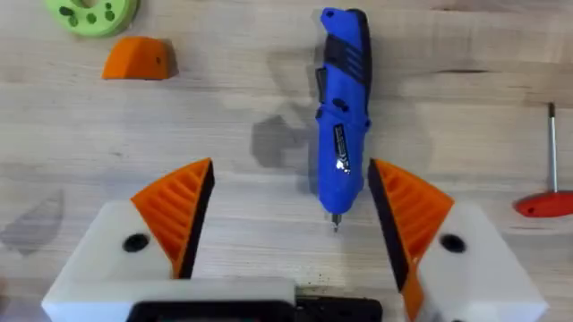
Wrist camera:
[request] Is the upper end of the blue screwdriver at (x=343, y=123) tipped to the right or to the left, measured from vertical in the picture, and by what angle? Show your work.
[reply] Ends: upper (x=351, y=8); lower (x=336, y=231)
Result: 4 degrees right.
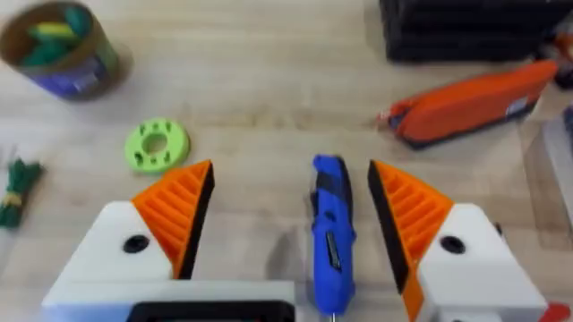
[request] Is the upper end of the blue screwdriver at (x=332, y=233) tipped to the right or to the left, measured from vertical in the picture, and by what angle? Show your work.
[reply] Ends: upper (x=329, y=154); lower (x=335, y=320)
Result: 2 degrees left.
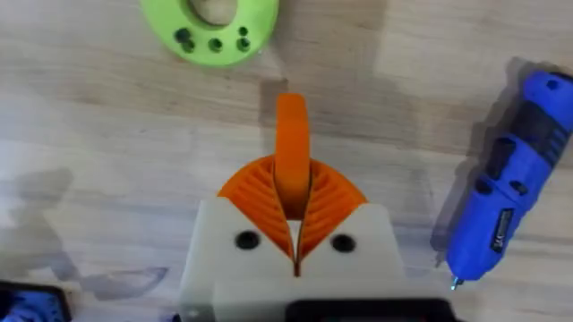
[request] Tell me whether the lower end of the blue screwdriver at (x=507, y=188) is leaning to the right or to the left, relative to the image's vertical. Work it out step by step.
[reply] Ends: lower (x=457, y=292); upper (x=563, y=73)
Result: Left.
